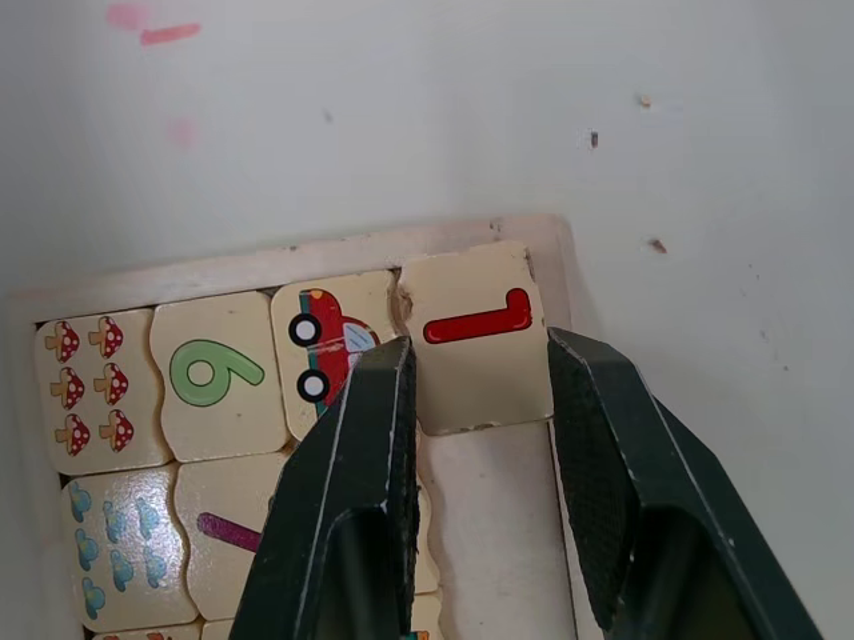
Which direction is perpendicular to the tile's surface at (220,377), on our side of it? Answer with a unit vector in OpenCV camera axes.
[-0.07, 0.03, -1.00]

